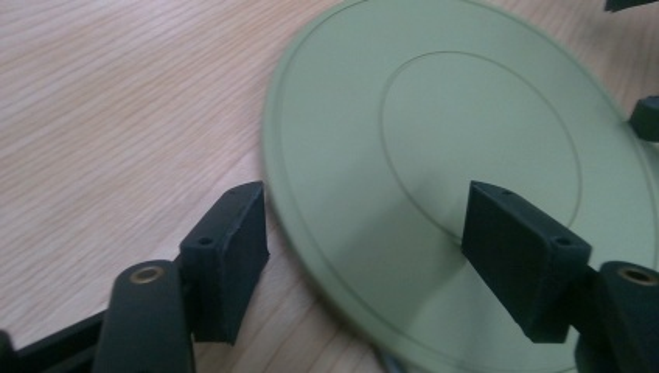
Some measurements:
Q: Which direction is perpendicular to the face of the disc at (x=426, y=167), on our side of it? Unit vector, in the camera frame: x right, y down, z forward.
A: x=0.22, y=-0.38, z=-0.90
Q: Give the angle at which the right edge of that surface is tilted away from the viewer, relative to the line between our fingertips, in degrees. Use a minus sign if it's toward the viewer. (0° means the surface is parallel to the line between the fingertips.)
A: 13
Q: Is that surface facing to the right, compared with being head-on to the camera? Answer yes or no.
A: Yes.
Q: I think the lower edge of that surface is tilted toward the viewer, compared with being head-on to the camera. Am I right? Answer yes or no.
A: Yes.
